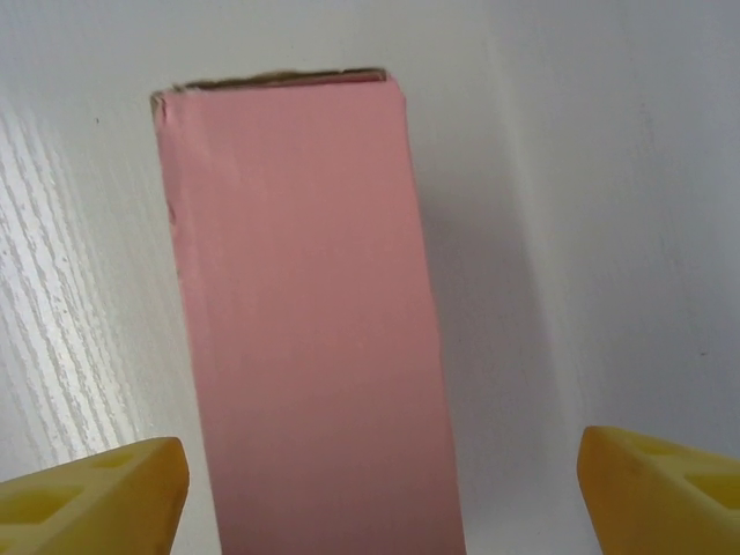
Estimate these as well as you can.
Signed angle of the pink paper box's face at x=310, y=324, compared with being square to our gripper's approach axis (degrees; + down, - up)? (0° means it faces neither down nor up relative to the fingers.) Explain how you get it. Normal (right, down, forward): x=0.12, y=0.02, z=-0.99
Fingers: x=0.01, y=-0.44, z=0.90
Result: -25
